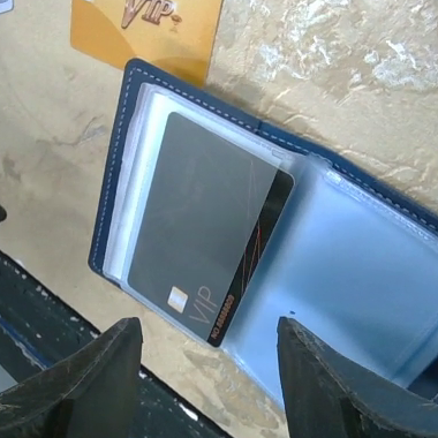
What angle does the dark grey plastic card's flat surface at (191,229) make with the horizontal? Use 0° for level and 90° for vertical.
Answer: 7 degrees
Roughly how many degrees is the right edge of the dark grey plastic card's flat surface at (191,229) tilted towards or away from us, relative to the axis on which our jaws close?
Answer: 32 degrees towards us
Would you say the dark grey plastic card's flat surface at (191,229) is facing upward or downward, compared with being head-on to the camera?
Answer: downward
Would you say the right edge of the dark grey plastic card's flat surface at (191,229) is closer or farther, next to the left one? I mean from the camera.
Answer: closer
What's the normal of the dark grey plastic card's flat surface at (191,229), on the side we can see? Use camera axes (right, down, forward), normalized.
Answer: [-0.51, 0.28, -0.81]
